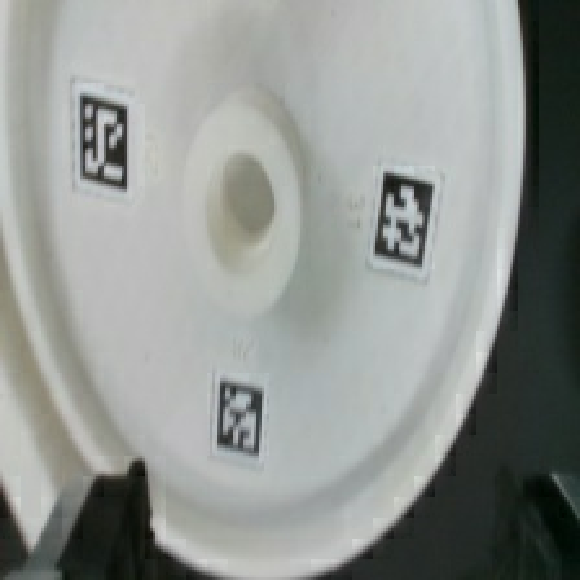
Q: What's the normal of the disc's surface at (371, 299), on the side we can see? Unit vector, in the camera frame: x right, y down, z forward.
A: (-0.07, 0.36, -0.93)
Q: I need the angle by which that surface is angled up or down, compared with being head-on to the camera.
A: down by 22 degrees
